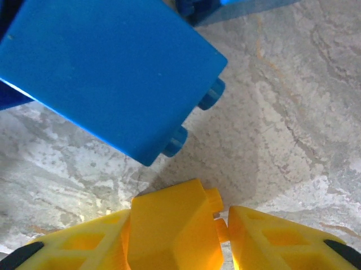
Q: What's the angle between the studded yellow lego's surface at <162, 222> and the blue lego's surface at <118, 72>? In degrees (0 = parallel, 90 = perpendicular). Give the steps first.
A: Normal (right, down, forward): (-0.21, -0.89, -0.40)
Other normal: (0.16, 0.28, -0.95)
Result: 84°
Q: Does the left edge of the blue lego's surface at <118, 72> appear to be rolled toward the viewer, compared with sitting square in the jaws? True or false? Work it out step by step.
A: Normal (right, down, forward): (0.16, 0.28, -0.95)
Line between the fingertips: (1.00, -0.02, -0.01)
Result: True
